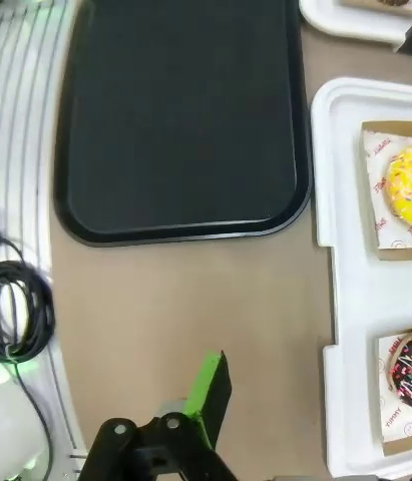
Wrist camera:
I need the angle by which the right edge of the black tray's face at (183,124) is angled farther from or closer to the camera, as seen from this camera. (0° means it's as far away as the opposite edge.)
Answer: 7° closer to the camera
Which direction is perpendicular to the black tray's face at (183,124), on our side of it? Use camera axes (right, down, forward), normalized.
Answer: [-0.06, -0.05, -1.00]
